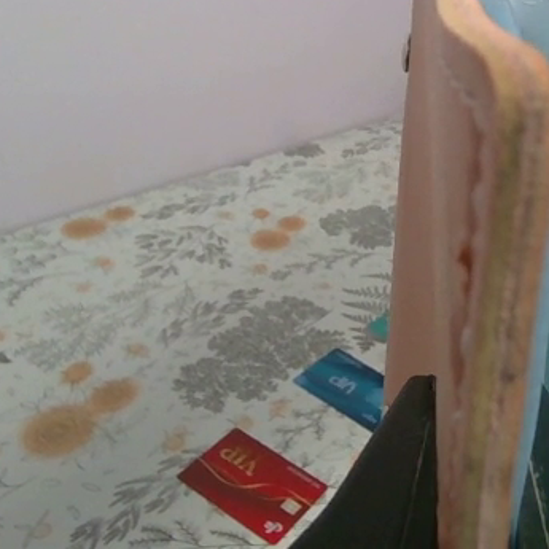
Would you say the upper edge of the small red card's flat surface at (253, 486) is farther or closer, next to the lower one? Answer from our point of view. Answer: Farther
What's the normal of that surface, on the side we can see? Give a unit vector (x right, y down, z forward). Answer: x=0.02, y=-0.82, z=-0.58
